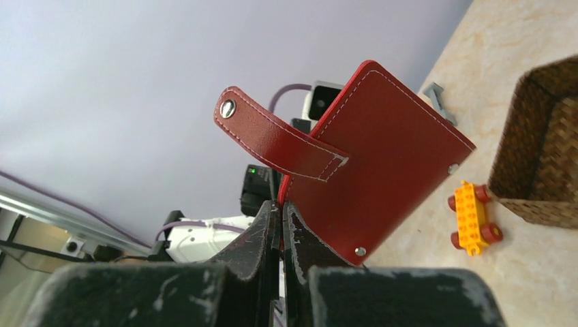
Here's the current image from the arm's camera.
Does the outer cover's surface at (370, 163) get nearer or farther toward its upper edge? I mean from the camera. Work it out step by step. Normal (right, down, forward): [0.15, 0.43, -0.89]
Result: nearer
